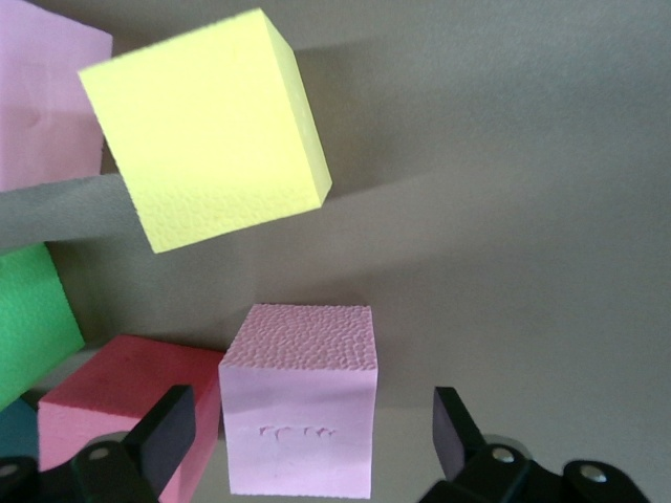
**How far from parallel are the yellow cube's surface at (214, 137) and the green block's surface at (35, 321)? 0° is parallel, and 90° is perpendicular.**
90 degrees

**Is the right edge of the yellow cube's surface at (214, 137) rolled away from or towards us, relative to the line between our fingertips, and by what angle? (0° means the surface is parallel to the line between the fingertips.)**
Towards by 2 degrees

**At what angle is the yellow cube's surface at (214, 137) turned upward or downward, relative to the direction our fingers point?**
Down by 12 degrees

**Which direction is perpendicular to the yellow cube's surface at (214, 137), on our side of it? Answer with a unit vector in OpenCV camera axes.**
(-0.04, 0.28, -0.96)

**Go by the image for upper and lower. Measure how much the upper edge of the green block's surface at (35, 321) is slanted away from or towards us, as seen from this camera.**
Away by 8 degrees

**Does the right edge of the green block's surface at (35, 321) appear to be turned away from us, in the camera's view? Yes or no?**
Yes

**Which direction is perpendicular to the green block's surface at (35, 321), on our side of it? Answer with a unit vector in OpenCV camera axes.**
(0.99, -0.15, -0.08)

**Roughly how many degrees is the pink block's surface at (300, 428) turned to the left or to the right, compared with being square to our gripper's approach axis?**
Left by 2 degrees

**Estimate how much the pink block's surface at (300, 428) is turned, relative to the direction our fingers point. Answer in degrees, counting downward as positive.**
11

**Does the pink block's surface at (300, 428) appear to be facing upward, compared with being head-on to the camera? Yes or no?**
No

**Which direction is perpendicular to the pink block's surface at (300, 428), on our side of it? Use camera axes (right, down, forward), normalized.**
(-0.04, 0.27, -0.96)

